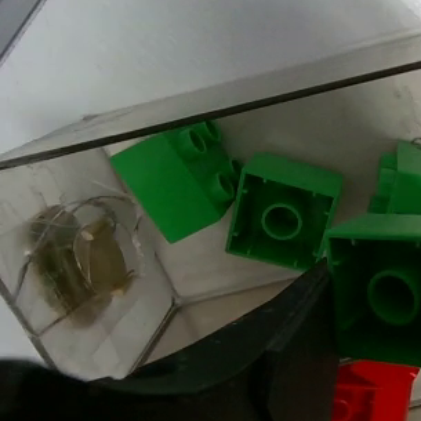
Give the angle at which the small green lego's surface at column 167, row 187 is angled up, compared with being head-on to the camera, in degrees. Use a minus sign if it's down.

-19

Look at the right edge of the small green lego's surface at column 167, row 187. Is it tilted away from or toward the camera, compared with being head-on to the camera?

Toward the camera.

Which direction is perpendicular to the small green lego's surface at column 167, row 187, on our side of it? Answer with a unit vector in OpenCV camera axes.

[-0.23, 0.36, -0.91]

